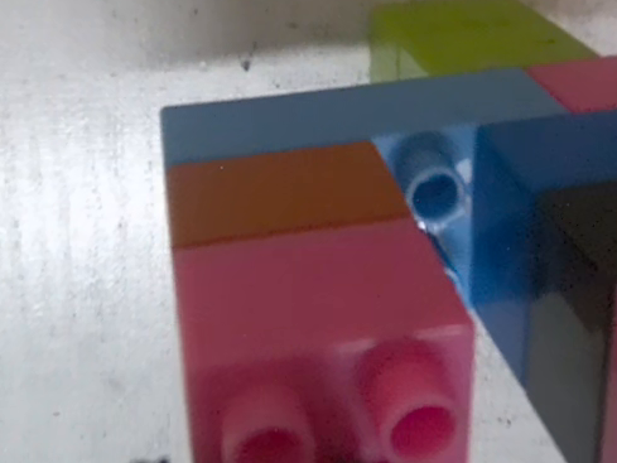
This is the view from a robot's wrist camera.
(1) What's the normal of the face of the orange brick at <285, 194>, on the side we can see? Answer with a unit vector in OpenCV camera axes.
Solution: x=-0.04, y=-0.83, z=-0.56
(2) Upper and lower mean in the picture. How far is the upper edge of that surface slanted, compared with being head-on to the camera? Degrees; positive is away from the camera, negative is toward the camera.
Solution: 58
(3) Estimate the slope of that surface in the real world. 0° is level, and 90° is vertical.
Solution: 88°.
